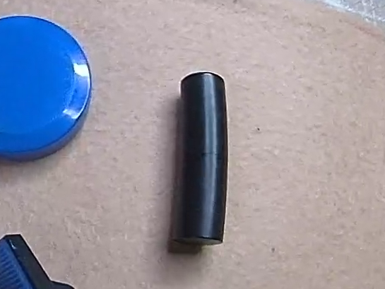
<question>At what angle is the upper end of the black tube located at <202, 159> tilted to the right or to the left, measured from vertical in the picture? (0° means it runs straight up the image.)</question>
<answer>right by 2°</answer>
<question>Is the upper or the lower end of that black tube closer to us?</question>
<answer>lower</answer>
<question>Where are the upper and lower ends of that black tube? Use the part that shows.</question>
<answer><201, 72> and <194, 245></answer>
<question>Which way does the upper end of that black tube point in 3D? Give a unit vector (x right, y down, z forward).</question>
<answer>[0.02, -0.95, 0.31]</answer>
